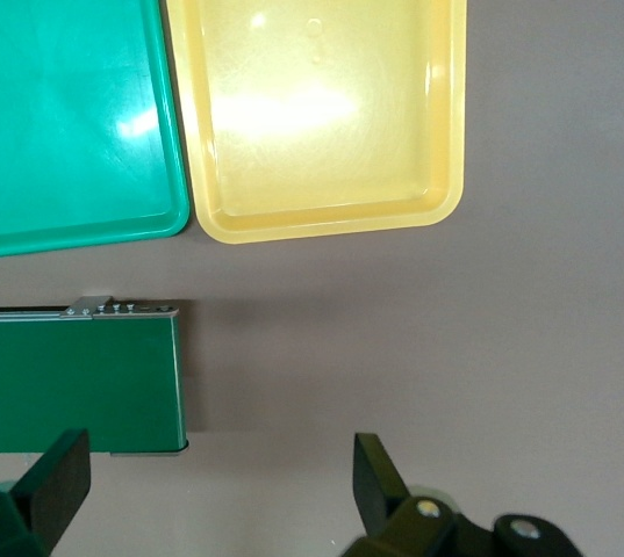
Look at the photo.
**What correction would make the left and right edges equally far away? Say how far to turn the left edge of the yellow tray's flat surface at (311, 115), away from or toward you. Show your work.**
Normal (right, down, forward): (0.11, 0.26, -0.96)
Result: turn it 6° away from me

